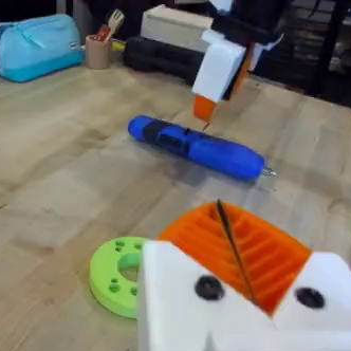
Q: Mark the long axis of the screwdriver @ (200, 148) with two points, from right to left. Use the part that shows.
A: (275, 174) and (129, 122)
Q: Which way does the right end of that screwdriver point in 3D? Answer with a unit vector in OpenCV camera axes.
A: x=0.88, y=0.36, z=-0.30
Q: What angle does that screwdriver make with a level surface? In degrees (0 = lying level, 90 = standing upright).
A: 1°
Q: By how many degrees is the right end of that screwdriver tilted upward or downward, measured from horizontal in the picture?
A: downward by 20°
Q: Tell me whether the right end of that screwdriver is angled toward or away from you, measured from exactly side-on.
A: toward me
